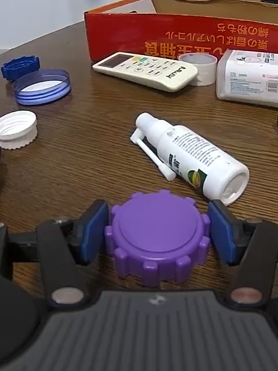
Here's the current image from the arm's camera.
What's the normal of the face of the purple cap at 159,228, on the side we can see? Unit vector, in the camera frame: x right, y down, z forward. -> x=-0.05, y=-0.72, z=-0.69
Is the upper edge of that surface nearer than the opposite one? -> No
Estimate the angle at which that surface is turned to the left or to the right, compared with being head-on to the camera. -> 1 deg left
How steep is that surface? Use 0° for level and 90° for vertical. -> 2 deg
